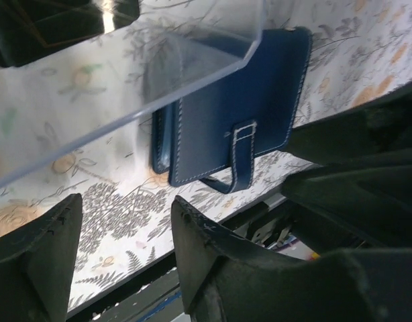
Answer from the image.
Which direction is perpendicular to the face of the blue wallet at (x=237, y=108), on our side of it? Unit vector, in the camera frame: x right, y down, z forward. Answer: (0.65, 0.37, -0.66)
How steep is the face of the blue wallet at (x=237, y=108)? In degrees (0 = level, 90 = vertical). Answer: 12°
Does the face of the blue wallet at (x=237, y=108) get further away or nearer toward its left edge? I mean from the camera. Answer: nearer
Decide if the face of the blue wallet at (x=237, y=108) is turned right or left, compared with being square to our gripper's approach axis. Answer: right
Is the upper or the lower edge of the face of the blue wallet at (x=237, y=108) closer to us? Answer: upper
